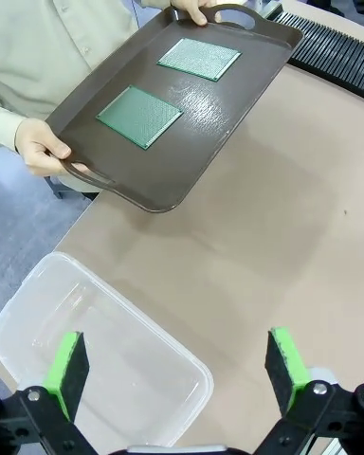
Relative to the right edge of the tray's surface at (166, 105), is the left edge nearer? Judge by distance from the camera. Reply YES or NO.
NO
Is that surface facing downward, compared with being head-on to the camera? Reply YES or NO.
NO
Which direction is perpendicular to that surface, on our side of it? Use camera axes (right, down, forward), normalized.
[-0.21, -0.40, -0.89]
